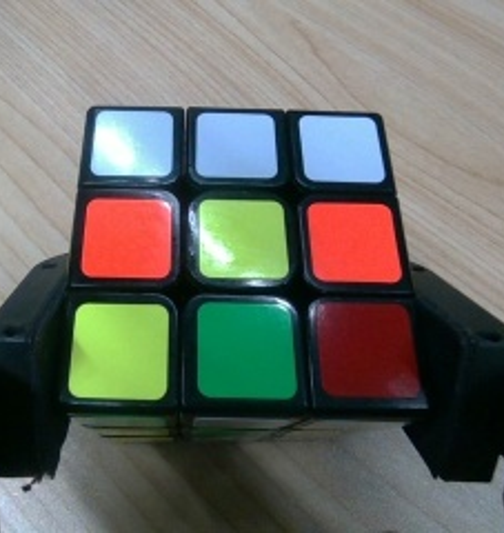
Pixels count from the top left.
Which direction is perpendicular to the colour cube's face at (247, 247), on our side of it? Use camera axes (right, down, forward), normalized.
[0.13, -0.38, -0.92]
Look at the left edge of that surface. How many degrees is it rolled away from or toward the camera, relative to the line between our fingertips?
1 degree away from the camera
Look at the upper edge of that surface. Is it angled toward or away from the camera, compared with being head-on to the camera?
away from the camera
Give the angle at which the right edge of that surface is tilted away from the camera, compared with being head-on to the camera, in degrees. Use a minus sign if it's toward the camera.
8
